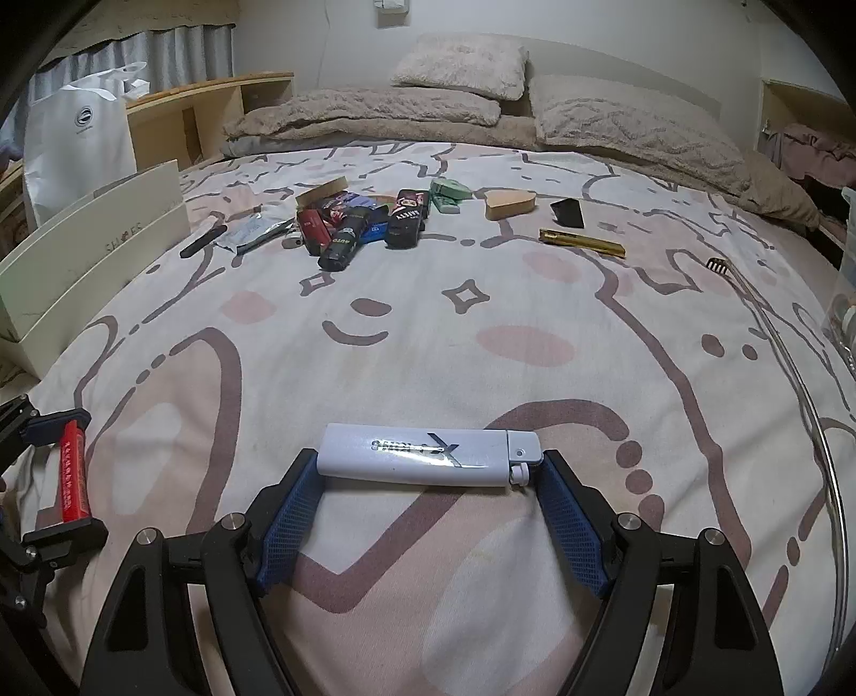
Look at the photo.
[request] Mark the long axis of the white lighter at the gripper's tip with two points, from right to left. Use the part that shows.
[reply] (x=542, y=459) and (x=318, y=448)
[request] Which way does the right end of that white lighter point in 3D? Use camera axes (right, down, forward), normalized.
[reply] (1.00, 0.03, -0.09)
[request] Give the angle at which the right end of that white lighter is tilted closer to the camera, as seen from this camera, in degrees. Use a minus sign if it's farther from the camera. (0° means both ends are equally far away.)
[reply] 5
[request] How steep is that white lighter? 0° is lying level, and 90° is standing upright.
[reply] 1°
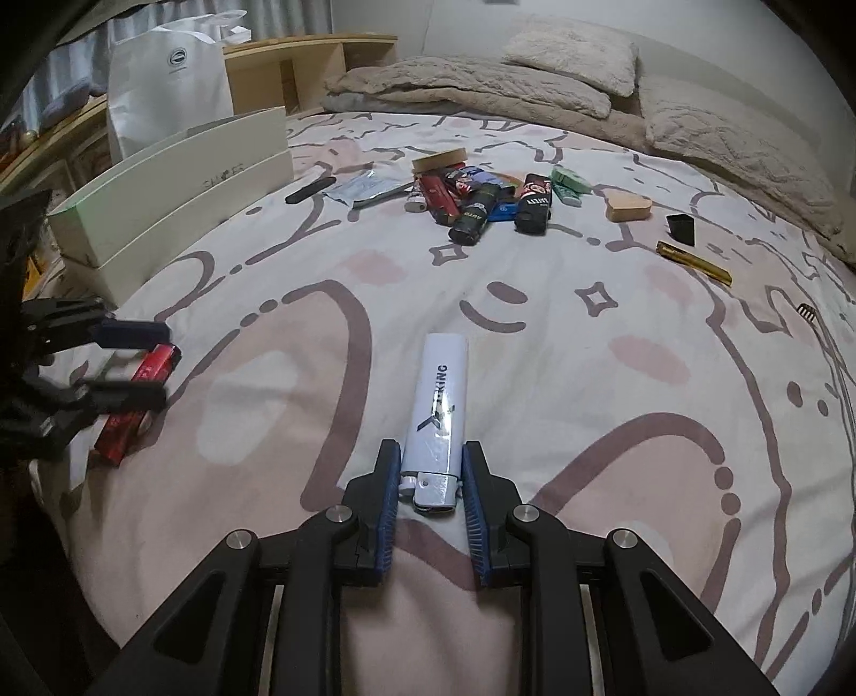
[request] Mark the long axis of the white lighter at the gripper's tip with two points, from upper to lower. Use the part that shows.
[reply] (x=446, y=333) and (x=428, y=513)
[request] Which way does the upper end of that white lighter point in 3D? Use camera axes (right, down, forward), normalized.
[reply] (0.10, -0.71, 0.69)
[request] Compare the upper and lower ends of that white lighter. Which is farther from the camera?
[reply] Upper
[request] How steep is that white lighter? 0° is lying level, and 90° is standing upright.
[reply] 0°
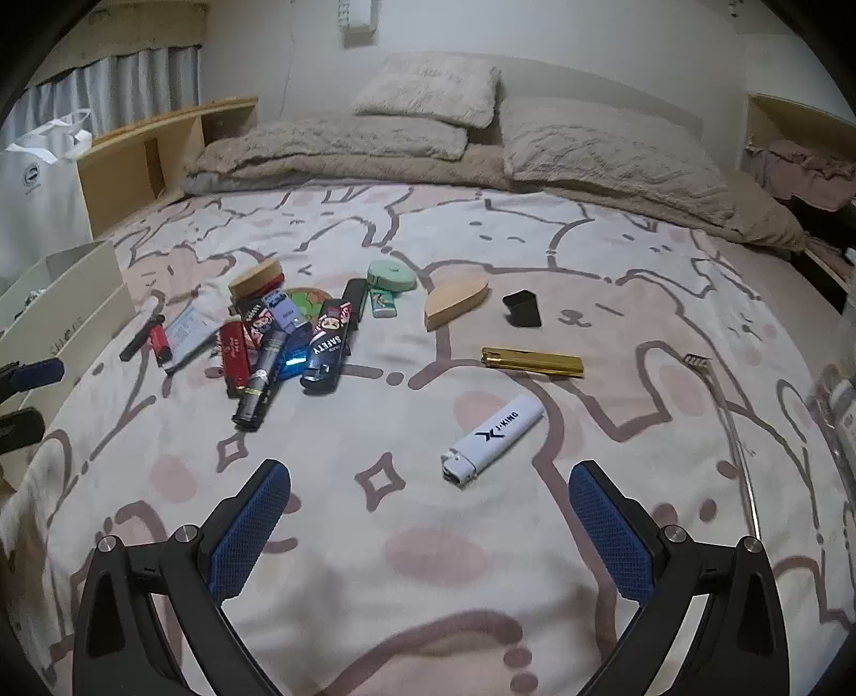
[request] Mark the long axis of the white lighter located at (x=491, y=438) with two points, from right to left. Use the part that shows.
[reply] (x=536, y=398) and (x=444, y=477)
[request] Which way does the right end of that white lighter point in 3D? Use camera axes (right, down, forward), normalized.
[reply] (0.74, -0.40, 0.53)
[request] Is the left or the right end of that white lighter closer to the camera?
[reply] Left
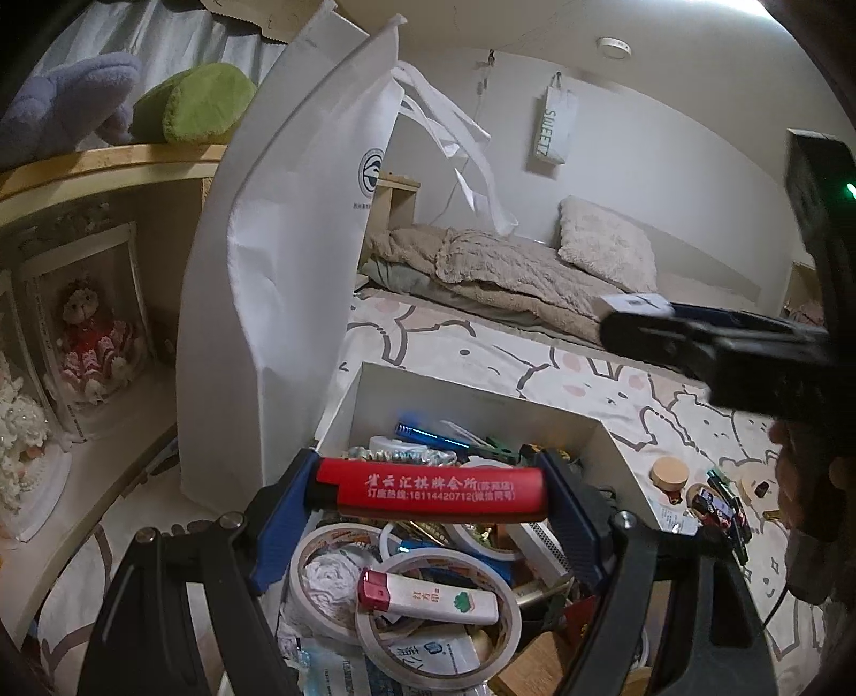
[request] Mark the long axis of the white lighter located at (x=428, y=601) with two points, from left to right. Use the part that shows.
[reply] (x=357, y=585) and (x=499, y=610)
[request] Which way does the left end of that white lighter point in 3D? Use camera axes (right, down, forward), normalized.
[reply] (-0.90, -0.40, -0.15)
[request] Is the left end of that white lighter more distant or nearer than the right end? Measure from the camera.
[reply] Nearer
